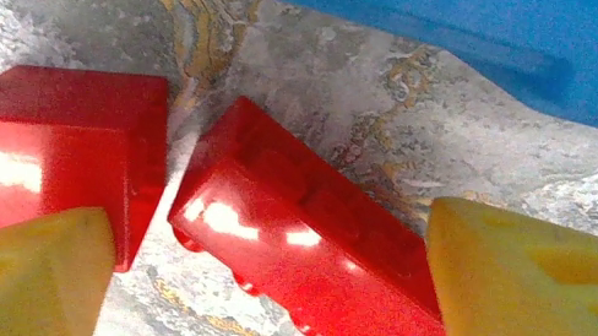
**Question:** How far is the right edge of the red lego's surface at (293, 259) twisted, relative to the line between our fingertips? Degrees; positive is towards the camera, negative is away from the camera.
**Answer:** 2

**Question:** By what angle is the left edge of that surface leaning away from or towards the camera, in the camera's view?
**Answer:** 1° towards the camera

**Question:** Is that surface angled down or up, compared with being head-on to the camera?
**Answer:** down

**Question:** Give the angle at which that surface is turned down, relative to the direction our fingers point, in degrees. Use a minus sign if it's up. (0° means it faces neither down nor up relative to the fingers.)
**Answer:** -11

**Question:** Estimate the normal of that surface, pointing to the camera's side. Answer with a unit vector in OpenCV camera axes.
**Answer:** x=0.03, y=0.48, z=-0.88

